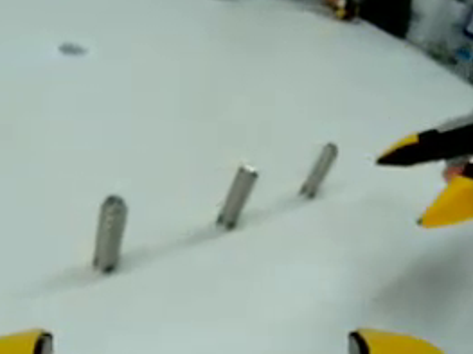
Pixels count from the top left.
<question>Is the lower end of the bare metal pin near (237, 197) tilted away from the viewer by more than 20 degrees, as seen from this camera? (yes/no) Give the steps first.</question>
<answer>Ends: lower (224, 227); upper (249, 167)
Axis, upper to lower (right, down, forward): [-0.30, 0.77, 0.57]
Result: yes</answer>
